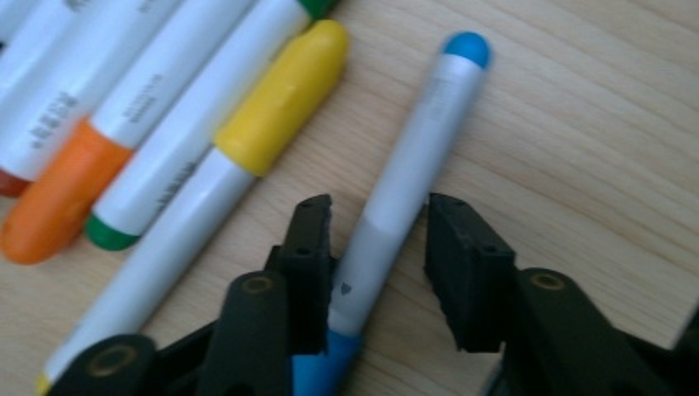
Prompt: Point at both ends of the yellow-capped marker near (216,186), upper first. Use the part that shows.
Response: (341,26) and (60,385)

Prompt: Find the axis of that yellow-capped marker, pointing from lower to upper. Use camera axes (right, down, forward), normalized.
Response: (0.63, -0.78, -0.04)

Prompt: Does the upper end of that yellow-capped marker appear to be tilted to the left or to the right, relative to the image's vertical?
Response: right

